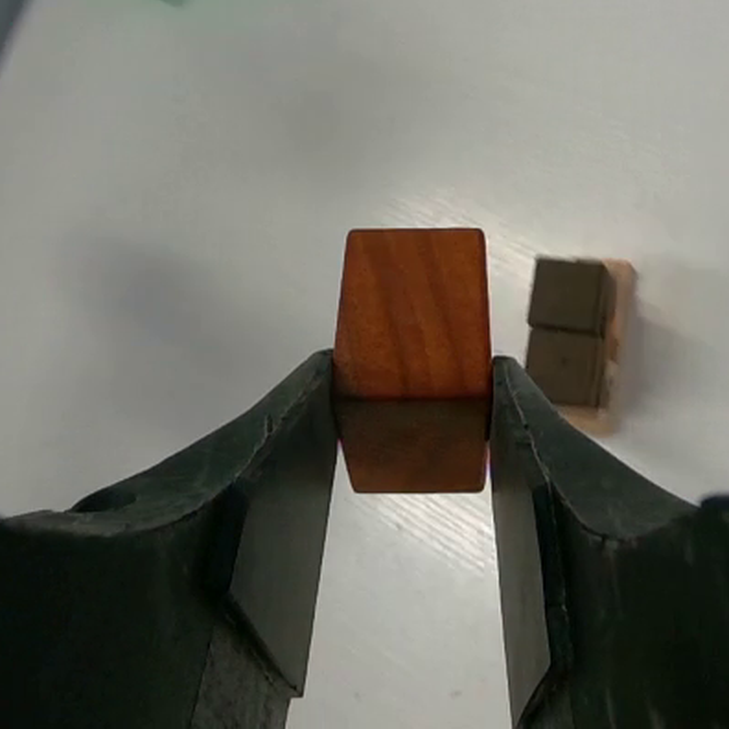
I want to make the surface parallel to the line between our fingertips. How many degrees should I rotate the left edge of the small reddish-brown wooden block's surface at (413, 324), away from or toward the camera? turn it 1° away from the camera
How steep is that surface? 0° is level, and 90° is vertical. 32°
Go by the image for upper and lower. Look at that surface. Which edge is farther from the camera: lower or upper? the upper edge
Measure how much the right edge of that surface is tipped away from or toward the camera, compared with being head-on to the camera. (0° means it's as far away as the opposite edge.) 1° toward the camera
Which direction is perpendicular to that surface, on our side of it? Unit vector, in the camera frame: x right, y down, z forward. (-0.07, -0.47, -0.88)
